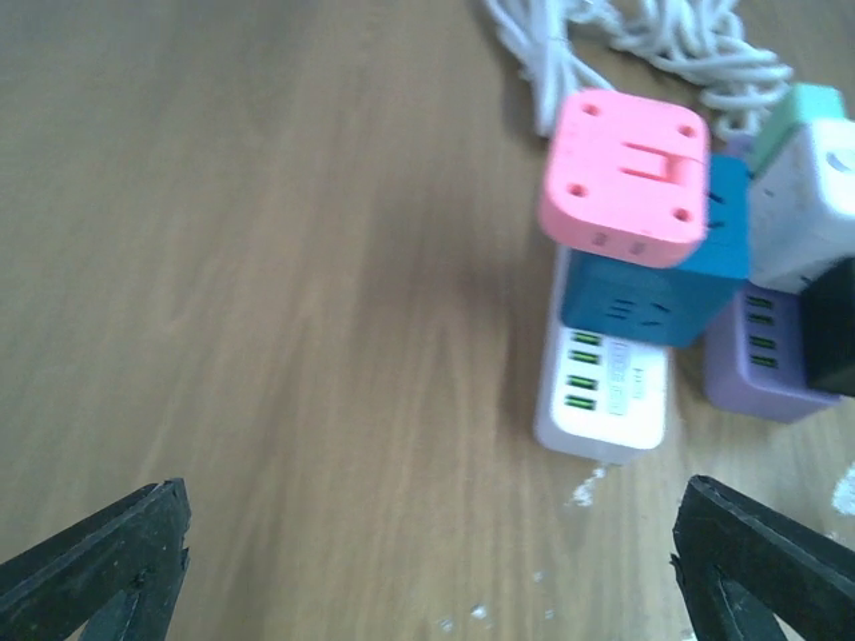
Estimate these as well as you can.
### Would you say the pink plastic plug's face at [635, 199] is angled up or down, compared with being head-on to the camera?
Up.

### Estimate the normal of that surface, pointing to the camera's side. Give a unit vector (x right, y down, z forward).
[0.04, -0.44, -0.90]

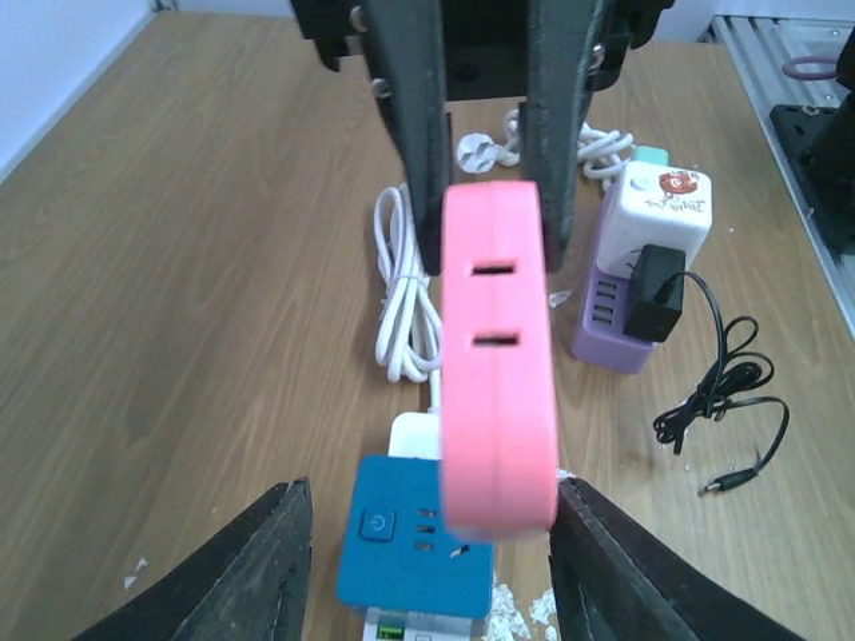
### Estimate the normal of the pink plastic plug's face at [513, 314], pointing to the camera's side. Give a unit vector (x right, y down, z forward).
[-0.16, -0.44, -0.88]

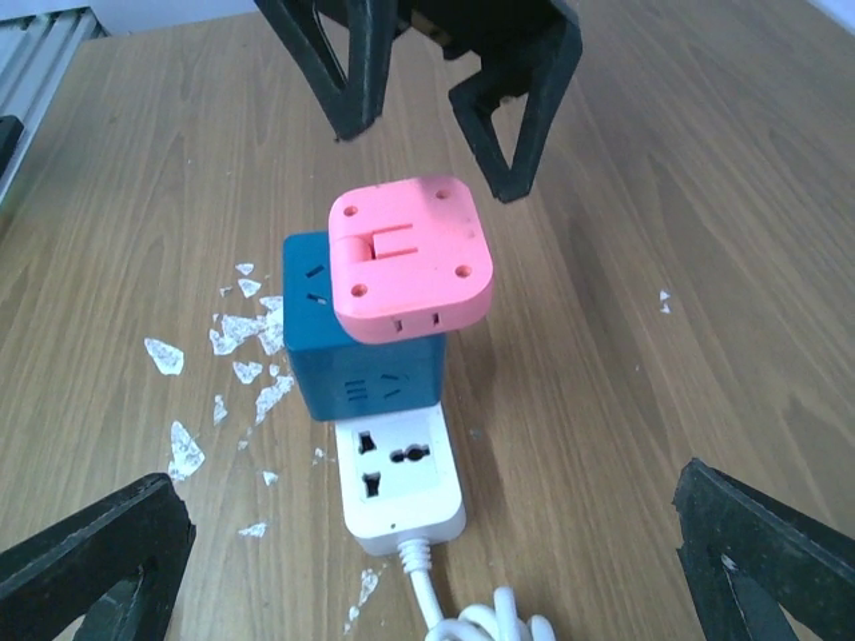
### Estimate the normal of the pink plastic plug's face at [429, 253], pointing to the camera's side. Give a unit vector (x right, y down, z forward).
[-0.10, -0.57, -0.81]

